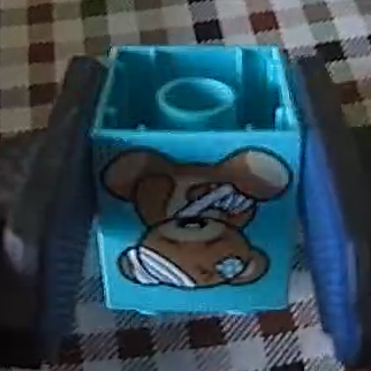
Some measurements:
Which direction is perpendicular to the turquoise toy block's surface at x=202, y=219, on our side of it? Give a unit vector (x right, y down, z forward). x=-0.06, y=0.51, z=-0.86
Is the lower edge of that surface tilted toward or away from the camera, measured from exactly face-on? away from the camera
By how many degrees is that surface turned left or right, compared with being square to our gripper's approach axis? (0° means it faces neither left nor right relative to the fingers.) left by 3°
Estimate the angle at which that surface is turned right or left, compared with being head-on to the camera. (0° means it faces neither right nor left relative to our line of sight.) left by 2°
